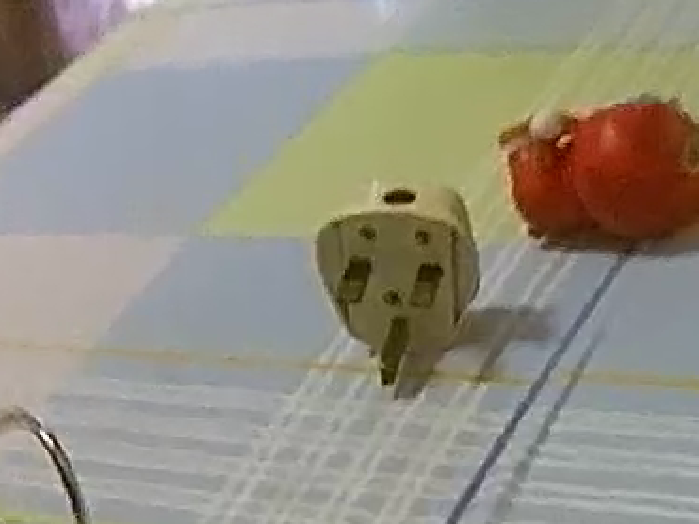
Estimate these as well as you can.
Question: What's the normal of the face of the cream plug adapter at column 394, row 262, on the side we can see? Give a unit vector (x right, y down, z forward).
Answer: [-0.24, 0.49, -0.84]

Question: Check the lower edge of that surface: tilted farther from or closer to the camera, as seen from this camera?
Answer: farther

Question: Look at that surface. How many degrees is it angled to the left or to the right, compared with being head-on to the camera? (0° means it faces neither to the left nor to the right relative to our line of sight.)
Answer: left by 14°

